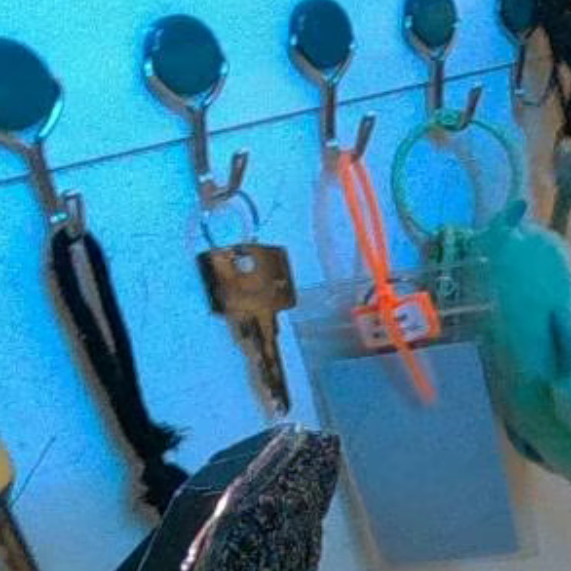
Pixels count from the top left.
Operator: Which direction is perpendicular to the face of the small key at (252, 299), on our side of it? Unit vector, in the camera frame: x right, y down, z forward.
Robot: [0.27, 0.36, -0.89]
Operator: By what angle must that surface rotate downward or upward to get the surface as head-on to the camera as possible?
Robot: Turn it 23° upward
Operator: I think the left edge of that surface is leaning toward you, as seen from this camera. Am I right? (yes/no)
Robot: Yes
